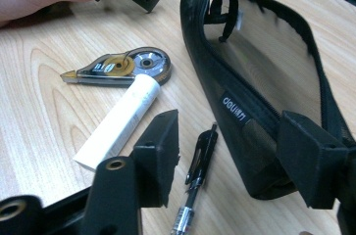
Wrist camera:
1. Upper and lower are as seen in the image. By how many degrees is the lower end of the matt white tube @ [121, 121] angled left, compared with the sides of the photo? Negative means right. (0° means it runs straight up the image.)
37
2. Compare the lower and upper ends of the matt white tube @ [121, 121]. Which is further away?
Upper.
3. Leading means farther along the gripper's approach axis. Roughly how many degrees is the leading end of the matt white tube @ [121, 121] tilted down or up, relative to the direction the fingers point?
40° up.
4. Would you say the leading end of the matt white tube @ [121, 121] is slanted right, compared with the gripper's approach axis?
Yep.
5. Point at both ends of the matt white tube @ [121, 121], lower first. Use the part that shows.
[86, 168] and [153, 78]
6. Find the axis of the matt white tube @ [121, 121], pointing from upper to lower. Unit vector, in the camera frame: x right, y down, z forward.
[-0.45, 0.78, -0.44]
